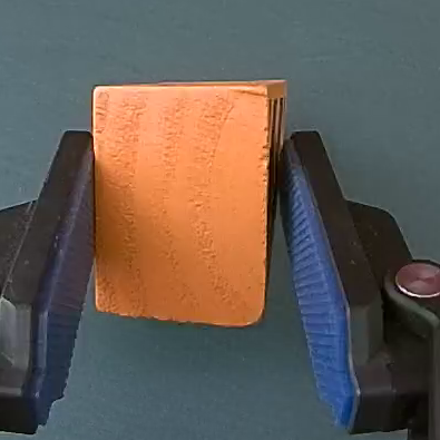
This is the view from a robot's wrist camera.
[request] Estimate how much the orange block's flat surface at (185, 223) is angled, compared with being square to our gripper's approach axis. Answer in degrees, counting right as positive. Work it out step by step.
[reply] Normal (right, down, forward): [-0.21, 0.32, -0.93]
Fingers: [-0.04, -0.59, 0.81]
Result: -15
